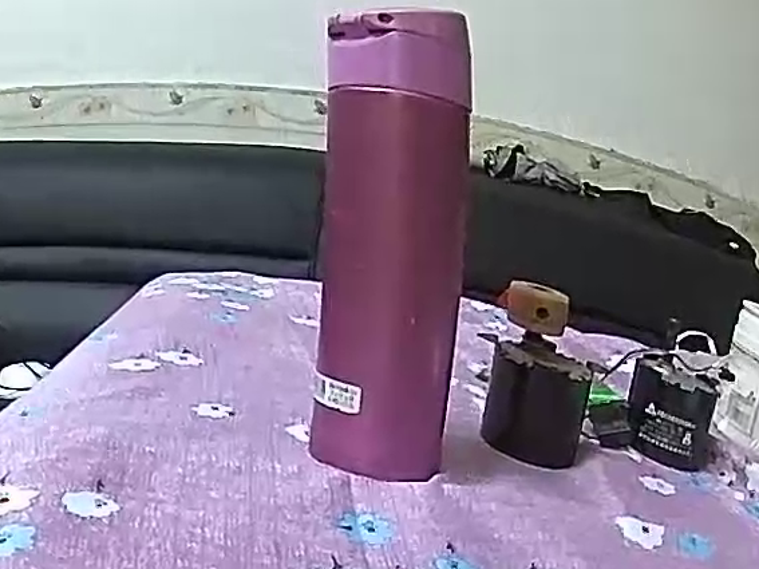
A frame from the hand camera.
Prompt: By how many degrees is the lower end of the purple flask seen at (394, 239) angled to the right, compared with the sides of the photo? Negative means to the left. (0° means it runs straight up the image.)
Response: -2

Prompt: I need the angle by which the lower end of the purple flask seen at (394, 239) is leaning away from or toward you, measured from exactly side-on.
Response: 0°

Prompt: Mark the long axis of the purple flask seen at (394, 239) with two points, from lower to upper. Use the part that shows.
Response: (375, 477) and (390, 3)

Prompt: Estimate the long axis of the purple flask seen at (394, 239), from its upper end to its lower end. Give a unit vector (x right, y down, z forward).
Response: [-0.10, 0.99, 0.06]

